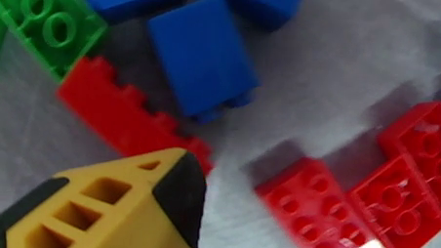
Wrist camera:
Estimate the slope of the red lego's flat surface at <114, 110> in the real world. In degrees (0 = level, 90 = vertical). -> 0°
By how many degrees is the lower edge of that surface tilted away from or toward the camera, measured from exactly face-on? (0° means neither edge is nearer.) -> Away by 1°
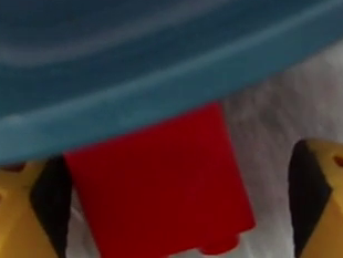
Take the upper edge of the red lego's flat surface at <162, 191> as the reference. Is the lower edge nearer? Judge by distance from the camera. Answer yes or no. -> No
